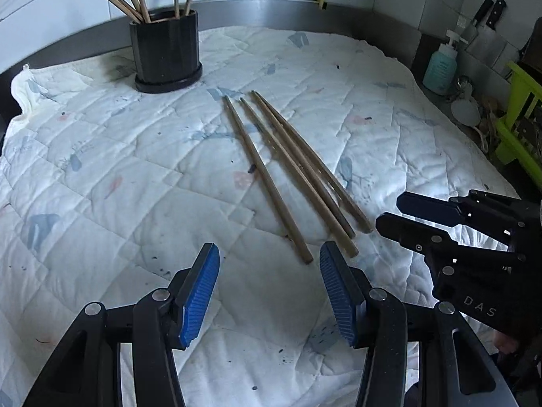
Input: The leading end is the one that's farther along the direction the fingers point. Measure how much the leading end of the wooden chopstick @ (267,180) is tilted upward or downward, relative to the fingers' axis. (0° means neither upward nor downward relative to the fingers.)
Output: 35° up.
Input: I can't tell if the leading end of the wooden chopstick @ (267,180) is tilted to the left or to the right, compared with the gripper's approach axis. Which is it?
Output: Left.
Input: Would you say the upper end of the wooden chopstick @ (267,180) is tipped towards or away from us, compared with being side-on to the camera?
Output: Away.
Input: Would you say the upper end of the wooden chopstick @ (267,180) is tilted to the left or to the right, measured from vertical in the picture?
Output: Left.
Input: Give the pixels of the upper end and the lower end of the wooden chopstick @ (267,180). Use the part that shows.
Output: (225,96) and (309,263)
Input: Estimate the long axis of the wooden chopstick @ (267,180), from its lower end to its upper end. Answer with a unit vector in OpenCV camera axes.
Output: x=-0.37, y=-0.77, z=0.53
